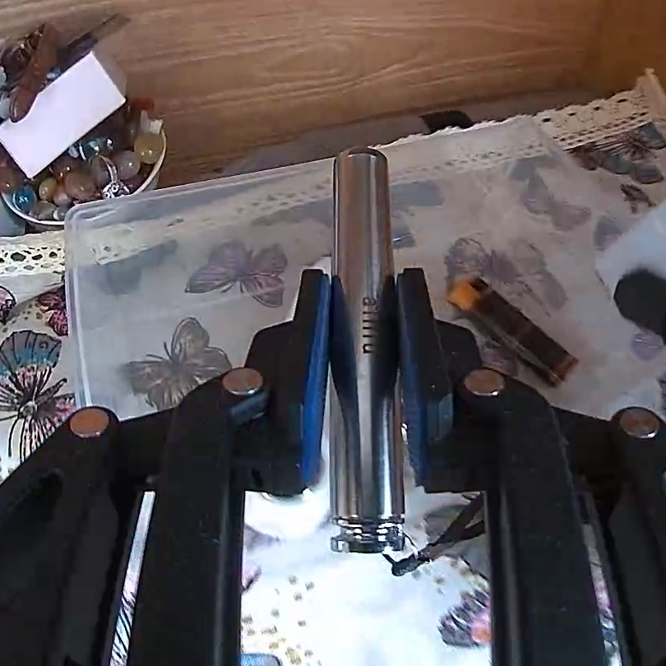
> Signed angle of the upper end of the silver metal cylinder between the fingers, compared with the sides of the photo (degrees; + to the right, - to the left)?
0
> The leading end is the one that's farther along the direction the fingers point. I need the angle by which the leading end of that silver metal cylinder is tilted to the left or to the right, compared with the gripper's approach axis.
0°
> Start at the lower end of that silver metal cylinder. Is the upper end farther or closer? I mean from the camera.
farther
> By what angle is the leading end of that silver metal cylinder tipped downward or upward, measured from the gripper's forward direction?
up by 32°
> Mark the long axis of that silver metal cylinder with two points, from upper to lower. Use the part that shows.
(362, 148) and (364, 554)
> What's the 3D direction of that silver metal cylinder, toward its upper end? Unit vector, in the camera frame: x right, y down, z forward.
x=0.03, y=-0.92, z=0.39
